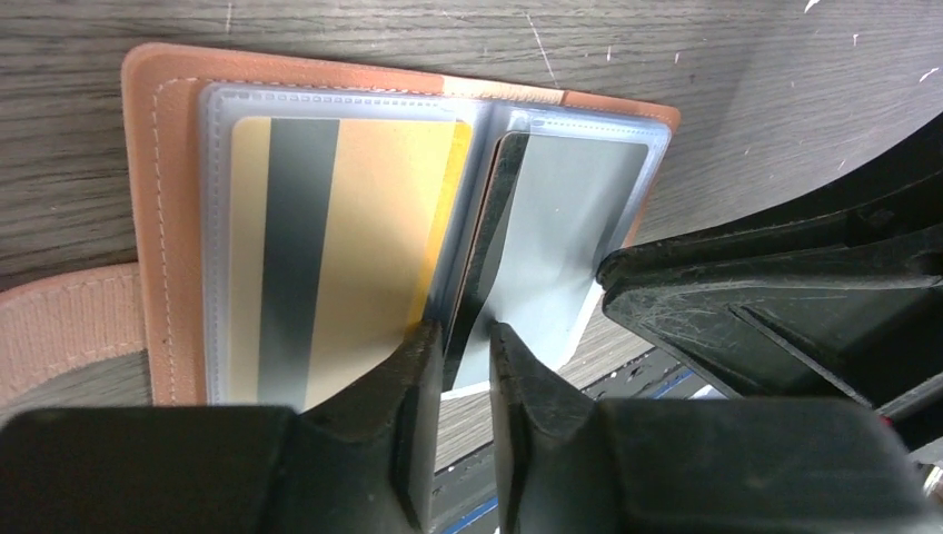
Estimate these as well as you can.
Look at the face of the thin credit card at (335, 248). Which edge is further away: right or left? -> The right edge
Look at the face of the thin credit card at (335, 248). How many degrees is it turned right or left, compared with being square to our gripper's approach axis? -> 36 degrees right
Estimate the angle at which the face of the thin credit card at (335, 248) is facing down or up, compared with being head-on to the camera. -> 32 degrees down
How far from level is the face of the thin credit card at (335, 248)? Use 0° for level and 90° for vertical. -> 0 degrees
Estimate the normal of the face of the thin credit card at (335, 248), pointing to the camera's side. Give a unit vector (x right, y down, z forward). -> [0.58, 0.52, -0.62]
